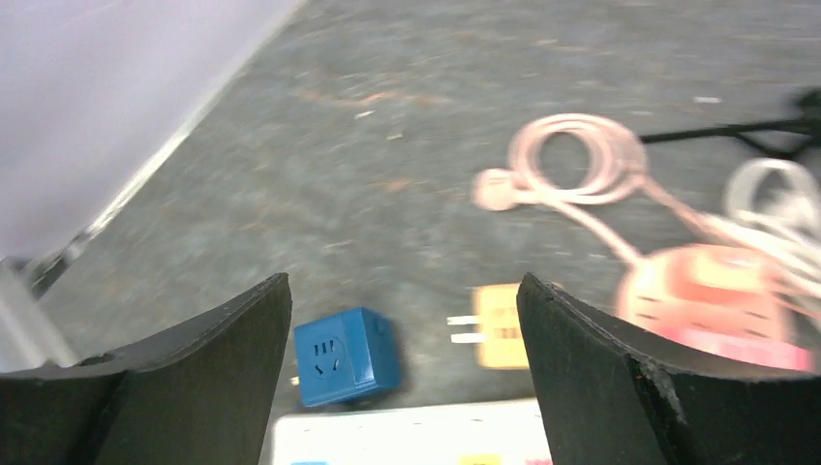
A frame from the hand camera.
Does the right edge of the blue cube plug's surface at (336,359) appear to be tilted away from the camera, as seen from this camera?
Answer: no
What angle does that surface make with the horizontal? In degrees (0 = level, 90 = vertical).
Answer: 7°
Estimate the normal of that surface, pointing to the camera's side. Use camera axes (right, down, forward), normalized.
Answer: (-0.31, -0.27, -0.91)
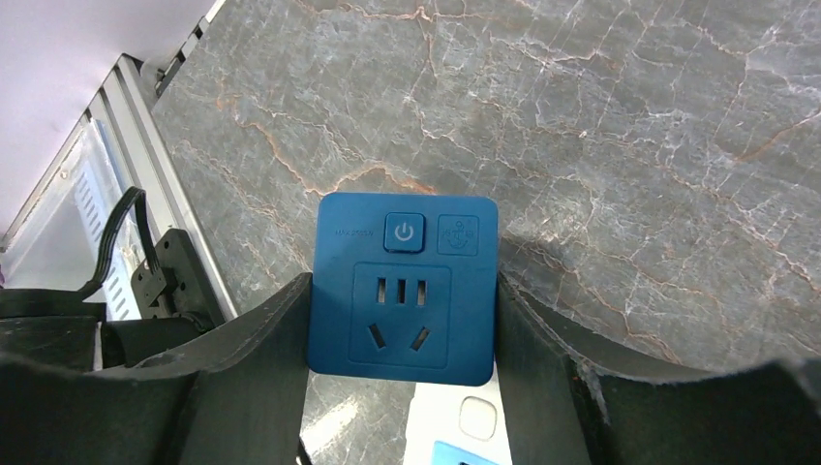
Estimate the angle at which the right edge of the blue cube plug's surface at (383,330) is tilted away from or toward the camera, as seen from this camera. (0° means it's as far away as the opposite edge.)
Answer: 9° toward the camera
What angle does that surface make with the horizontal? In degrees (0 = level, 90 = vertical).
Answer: 23°
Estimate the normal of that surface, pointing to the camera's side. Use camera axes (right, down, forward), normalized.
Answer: (-0.09, -0.16, -0.98)
